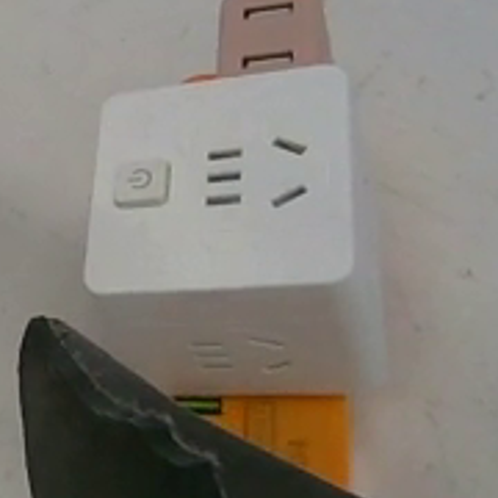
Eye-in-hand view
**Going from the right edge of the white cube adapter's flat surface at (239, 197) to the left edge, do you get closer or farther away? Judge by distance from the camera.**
Farther away.

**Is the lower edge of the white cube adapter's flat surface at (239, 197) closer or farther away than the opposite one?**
Closer.

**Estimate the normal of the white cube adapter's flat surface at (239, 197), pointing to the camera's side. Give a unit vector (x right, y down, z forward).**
x=-0.16, y=-0.50, z=-0.85

